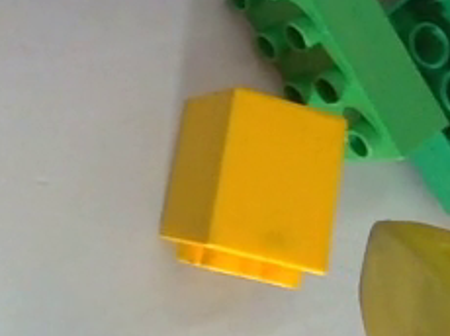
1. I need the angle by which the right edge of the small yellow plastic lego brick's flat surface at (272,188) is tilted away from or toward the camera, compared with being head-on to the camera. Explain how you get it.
Normal (right, down, forward): (0.42, 0.00, -0.91)
Result: Away by 28°.
